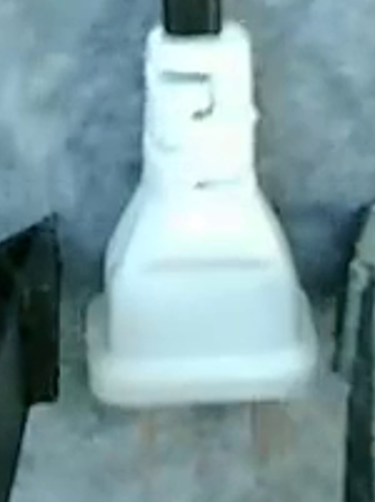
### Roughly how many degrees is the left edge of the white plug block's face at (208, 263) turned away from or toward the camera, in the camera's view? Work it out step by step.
Normal (right, down, forward): x=0.07, y=0.44, z=-0.90
Result: 6 degrees toward

